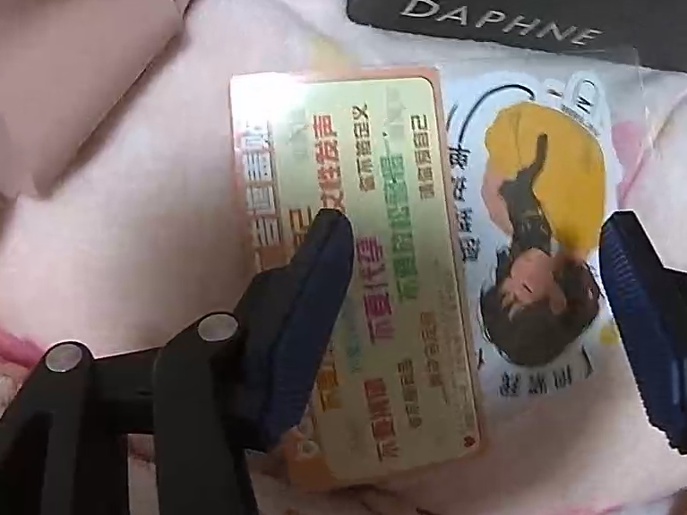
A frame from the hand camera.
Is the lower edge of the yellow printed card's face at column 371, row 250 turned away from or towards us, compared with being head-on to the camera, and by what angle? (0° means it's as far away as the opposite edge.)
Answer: 2 degrees away.
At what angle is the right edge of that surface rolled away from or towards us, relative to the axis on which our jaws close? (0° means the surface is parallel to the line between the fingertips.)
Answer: 21 degrees away.
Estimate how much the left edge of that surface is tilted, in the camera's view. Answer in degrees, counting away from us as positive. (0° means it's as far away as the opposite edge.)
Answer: -11
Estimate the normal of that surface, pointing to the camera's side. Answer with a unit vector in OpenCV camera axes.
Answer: x=0.15, y=0.05, z=-0.99
